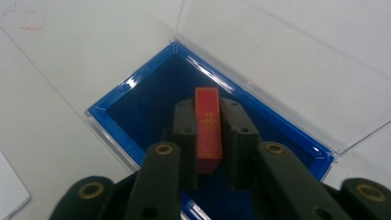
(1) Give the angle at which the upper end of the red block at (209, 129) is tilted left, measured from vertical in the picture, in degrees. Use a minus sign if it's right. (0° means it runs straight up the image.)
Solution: 4
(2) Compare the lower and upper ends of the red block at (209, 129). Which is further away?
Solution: upper
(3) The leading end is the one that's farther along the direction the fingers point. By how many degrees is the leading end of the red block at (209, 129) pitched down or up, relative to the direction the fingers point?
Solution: up by 45 deg
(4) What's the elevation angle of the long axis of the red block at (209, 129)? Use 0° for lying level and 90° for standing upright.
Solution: 0 deg
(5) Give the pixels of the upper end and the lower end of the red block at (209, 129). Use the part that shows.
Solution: (206, 87) and (211, 173)
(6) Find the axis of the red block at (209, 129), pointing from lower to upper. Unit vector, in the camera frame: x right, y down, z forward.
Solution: [-0.03, -0.90, 0.43]
